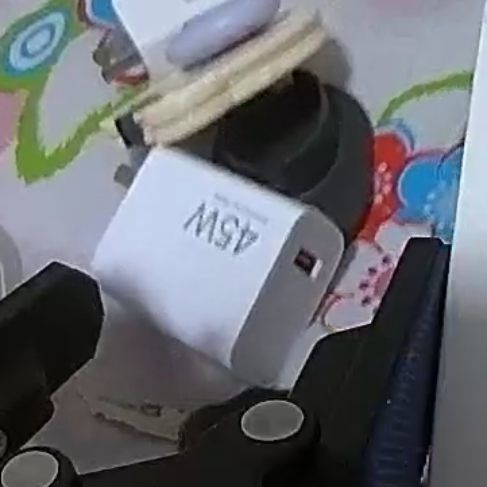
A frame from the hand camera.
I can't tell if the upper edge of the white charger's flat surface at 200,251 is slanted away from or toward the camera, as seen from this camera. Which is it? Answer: away
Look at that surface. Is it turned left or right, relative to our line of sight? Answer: left
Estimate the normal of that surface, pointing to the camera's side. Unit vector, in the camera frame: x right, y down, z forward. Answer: x=-0.49, y=-0.37, z=-0.79
